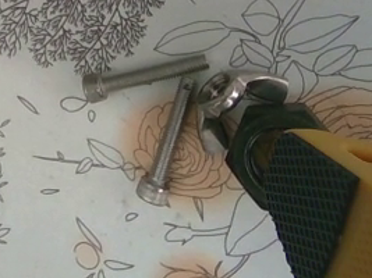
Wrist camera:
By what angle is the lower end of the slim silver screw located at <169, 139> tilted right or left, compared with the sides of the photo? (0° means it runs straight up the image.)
17° left

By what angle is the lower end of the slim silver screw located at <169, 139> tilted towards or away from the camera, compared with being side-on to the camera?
11° away

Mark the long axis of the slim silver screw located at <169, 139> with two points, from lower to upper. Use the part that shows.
<150, 203> and <188, 78>

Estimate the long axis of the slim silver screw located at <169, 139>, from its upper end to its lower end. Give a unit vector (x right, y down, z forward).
x=-0.32, y=0.93, z=0.18

